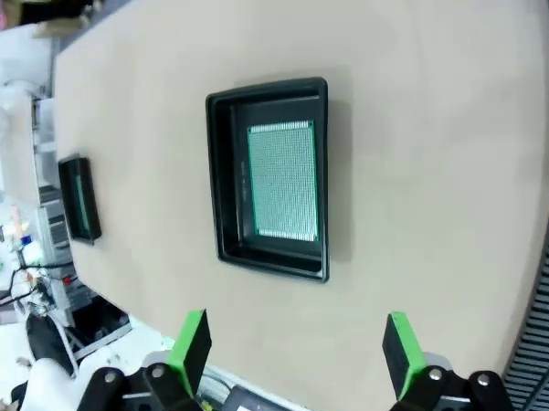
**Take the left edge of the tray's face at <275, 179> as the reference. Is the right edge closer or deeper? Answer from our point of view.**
closer

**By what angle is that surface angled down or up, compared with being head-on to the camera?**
9° down

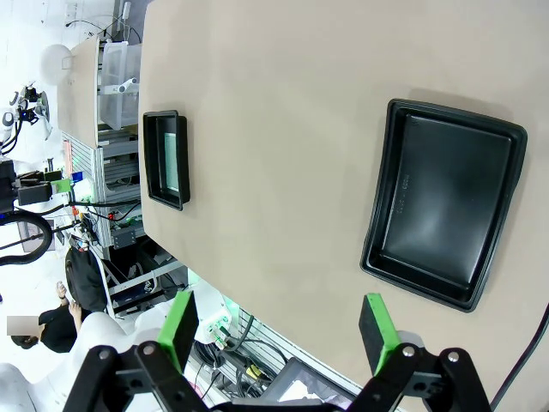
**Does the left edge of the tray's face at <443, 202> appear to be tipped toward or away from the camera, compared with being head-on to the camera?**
away from the camera

